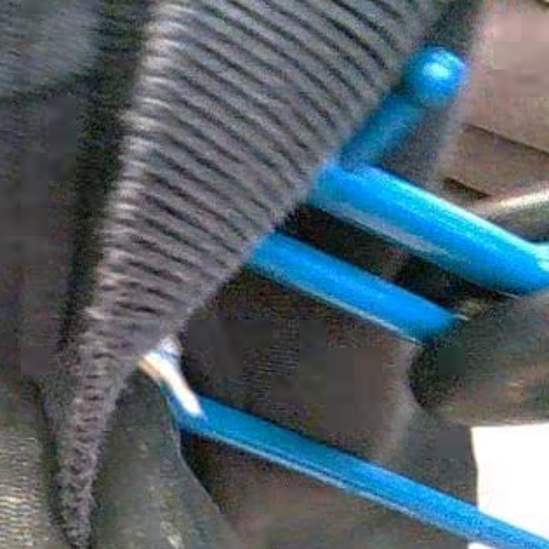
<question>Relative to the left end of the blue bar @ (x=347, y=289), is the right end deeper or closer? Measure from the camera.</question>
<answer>Deeper</answer>
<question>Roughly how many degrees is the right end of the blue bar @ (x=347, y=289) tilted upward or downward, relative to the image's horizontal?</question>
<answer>23 degrees down</answer>
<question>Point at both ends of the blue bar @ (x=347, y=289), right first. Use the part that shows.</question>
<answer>(x=450, y=331) and (x=254, y=250)</answer>
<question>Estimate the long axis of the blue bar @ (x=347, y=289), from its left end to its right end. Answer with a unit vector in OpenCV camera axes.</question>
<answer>[0.69, 0.31, 0.66]</answer>
